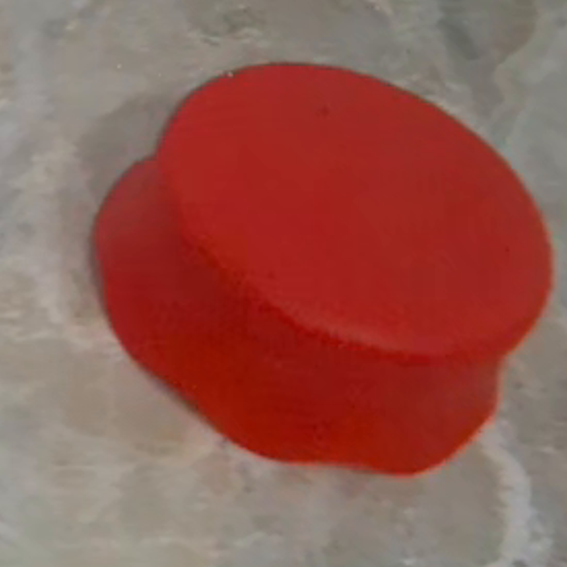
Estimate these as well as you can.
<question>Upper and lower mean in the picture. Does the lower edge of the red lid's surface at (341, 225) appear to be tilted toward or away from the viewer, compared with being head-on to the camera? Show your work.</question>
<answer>Normal (right, down, forward): x=0.36, y=-0.56, z=-0.75
Result: toward the viewer</answer>
